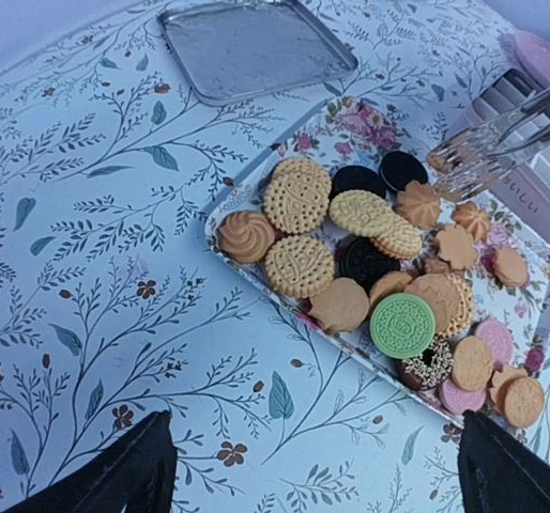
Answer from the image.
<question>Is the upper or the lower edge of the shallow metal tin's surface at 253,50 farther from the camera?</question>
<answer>the upper edge</answer>
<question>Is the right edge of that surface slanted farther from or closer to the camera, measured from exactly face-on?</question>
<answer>farther from the camera</answer>
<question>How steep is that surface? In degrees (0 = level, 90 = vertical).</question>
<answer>1 deg</answer>
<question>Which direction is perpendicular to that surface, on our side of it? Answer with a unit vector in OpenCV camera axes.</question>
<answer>x=0.12, y=-0.38, z=-0.92</answer>
